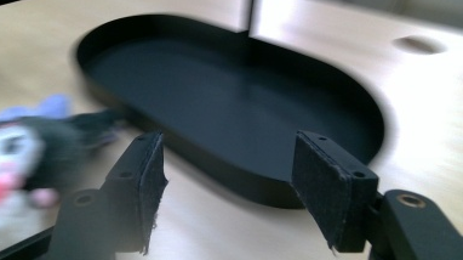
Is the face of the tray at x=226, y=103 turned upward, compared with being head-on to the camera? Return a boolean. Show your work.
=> Normal (right, down, forward): (0.08, -0.72, -0.69)
Result: True
